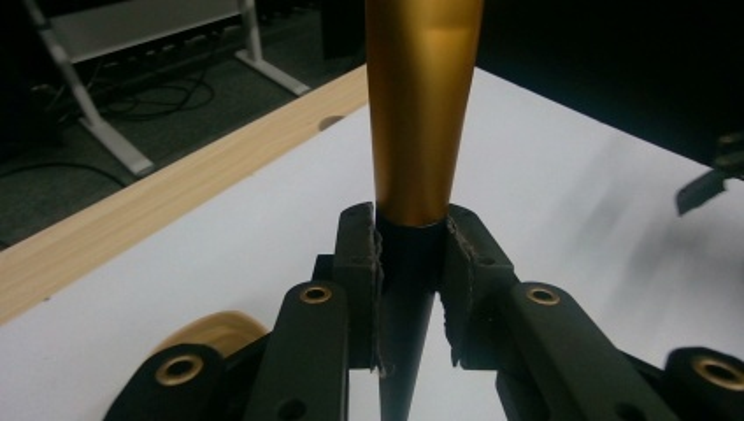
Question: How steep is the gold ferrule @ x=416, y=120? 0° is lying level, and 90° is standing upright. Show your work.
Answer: Ends: upper x=424, y=0; lower x=410, y=225
Axis, lower to upper (right, down, forward): x=-0.01, y=-0.82, z=-0.57
Up: x=0.08, y=-0.65, z=-0.75
Result: 75 deg.

